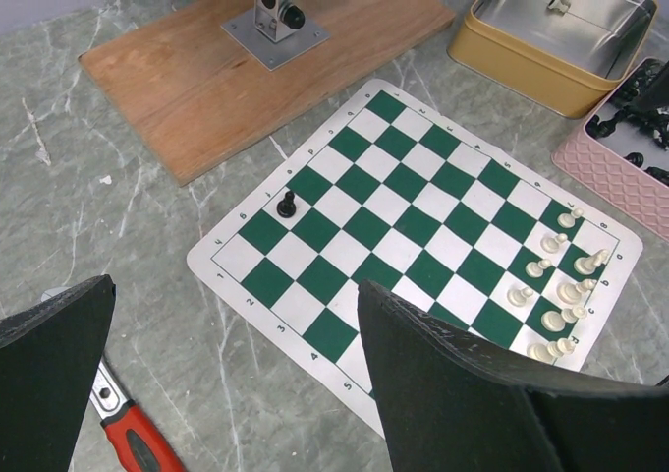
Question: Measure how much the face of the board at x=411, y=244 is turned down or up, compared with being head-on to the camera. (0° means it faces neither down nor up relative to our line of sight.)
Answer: 27 degrees up

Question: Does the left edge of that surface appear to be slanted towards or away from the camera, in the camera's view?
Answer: Towards

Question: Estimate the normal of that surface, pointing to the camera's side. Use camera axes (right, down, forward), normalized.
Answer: [0.20, -0.44, -0.88]

